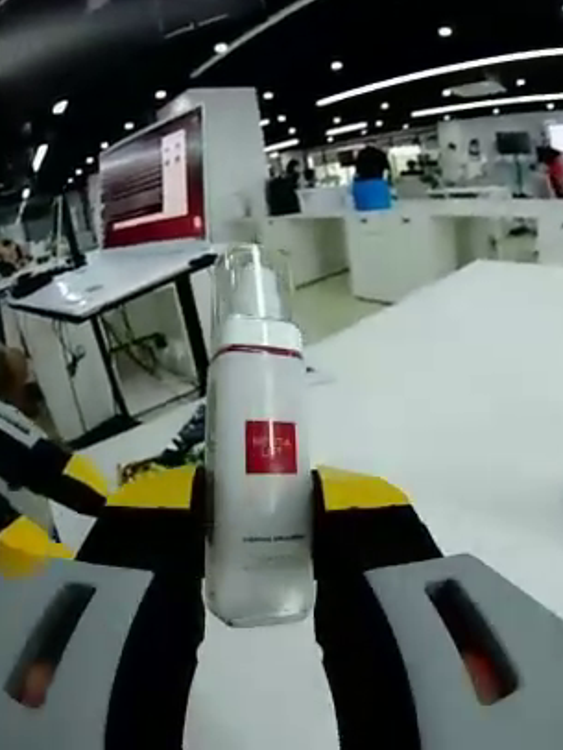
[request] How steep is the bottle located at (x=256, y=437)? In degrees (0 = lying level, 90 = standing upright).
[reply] 43°
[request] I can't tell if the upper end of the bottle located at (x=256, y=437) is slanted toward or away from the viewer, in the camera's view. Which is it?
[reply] Away
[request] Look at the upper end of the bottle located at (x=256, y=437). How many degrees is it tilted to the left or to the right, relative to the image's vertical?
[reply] 1° left
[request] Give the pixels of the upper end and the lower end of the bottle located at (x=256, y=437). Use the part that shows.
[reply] (x=253, y=246) and (x=261, y=625)
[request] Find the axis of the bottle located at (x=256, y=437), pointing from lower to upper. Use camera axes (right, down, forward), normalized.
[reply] x=-0.05, y=-0.94, z=0.34
